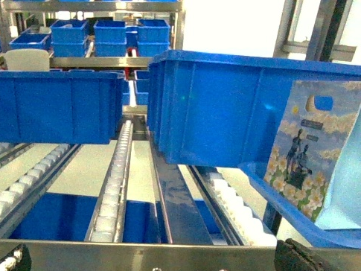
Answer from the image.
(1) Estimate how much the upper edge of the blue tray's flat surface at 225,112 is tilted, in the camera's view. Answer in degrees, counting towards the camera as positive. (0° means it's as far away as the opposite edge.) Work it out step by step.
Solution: Normal (right, down, forward): x=0.16, y=0.23, z=-0.96
Result: 10
